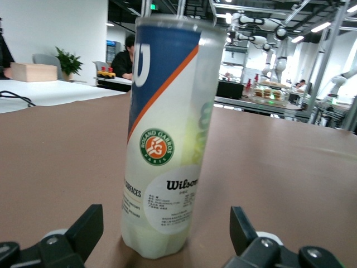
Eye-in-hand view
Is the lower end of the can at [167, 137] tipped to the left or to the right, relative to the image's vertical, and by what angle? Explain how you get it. Ends: lower [153, 258]; upper [181, 17]
Result: 7° to the left
